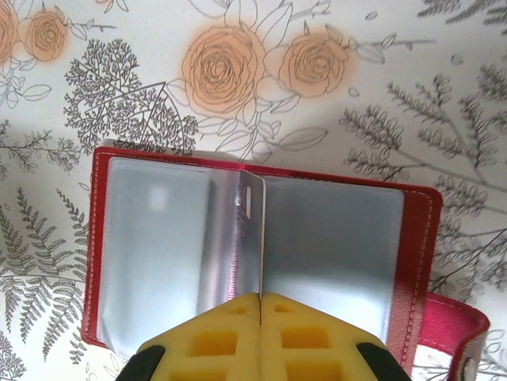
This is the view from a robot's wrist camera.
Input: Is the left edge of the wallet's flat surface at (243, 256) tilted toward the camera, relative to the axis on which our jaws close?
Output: No.
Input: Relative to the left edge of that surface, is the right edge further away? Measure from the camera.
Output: No.
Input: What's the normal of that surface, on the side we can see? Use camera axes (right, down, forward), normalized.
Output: x=-0.29, y=0.07, z=-0.95
